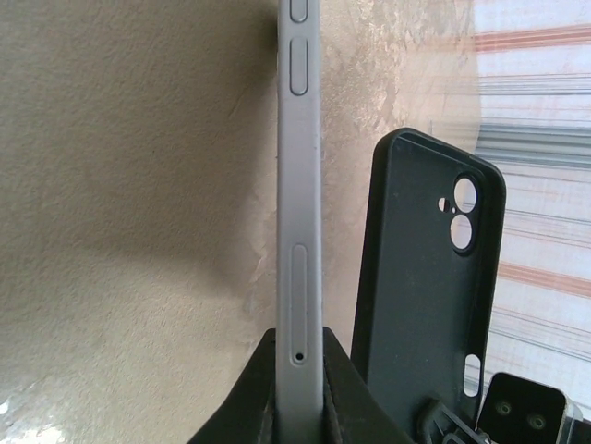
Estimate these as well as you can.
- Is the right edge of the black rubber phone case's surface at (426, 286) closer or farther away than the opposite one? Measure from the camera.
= farther away
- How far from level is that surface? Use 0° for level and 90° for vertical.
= 29°
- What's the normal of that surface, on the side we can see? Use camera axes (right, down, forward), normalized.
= [0.52, 0.01, -0.86]
